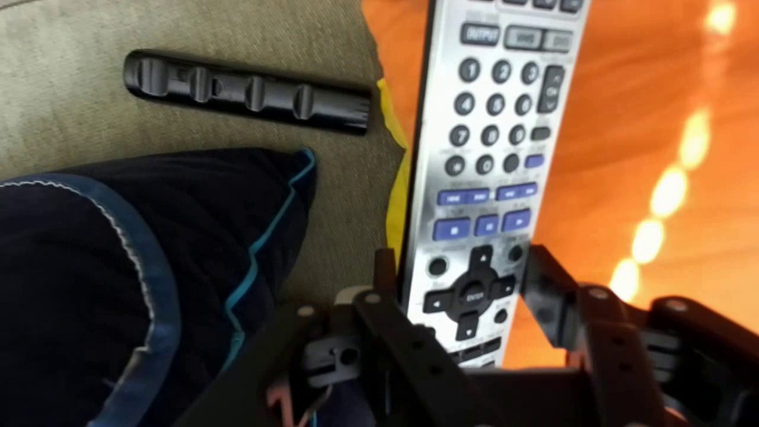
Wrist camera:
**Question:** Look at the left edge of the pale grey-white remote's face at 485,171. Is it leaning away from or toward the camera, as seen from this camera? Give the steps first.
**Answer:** Normal (right, down, forward): [0.34, 0.34, -0.88]
Result: Toward

